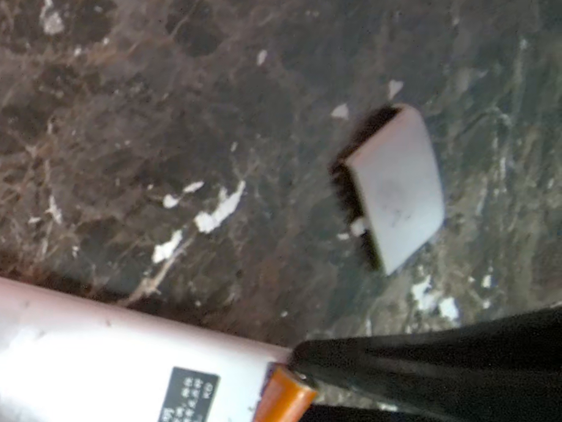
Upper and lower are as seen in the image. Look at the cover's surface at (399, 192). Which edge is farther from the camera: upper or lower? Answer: lower
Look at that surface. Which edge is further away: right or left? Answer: right
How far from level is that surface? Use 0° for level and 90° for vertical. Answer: 4 deg
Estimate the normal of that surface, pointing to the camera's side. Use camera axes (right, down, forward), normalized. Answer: [0.79, 0.11, -0.60]
